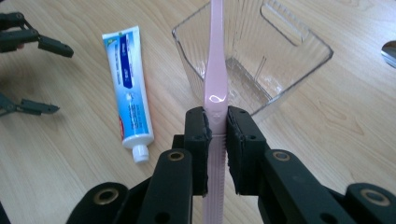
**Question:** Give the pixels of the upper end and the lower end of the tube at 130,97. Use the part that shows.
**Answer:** 120,26 and 140,162

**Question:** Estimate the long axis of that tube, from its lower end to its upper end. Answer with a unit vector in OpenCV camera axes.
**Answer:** x=-0.26, y=-0.87, z=0.42

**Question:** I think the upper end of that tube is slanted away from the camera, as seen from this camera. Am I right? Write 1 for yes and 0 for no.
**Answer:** 1

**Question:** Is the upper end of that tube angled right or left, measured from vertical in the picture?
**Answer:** left

